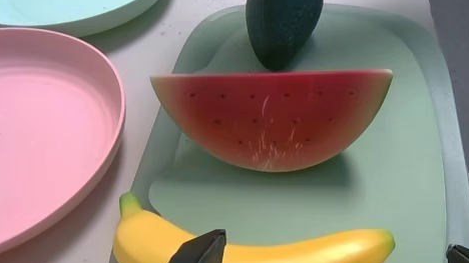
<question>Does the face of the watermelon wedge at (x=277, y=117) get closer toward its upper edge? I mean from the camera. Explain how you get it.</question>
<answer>Normal (right, down, forward): x=-0.14, y=0.43, z=-0.89
Result: yes</answer>
